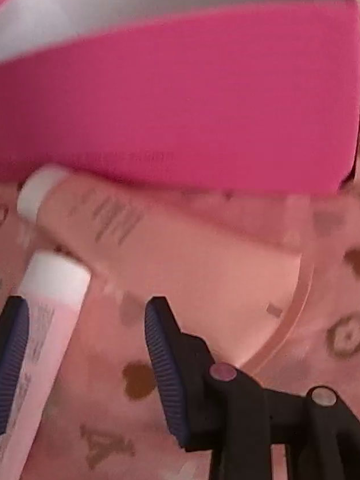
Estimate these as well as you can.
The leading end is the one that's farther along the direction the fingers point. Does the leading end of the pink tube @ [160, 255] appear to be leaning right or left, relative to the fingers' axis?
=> left
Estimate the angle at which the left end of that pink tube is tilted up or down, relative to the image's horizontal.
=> 28° up
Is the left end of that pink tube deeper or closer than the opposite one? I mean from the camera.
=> deeper
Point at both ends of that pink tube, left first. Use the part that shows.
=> [25, 184] and [293, 325]
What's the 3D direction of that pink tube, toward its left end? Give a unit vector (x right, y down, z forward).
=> (-0.85, -0.42, 0.32)
